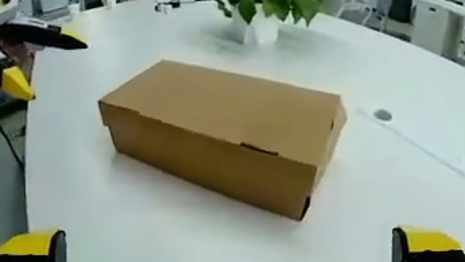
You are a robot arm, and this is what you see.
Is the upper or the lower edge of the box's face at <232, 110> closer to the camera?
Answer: the lower edge
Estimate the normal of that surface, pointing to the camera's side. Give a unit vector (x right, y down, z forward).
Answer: [-0.01, -0.81, -0.59]
